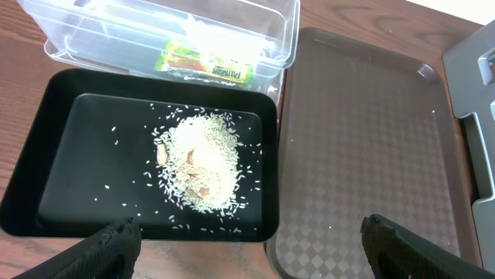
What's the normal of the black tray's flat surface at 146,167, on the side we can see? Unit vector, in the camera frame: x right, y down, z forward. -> (0.20, -0.37, -0.91)
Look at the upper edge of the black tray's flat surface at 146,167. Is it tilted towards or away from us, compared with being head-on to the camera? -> Away
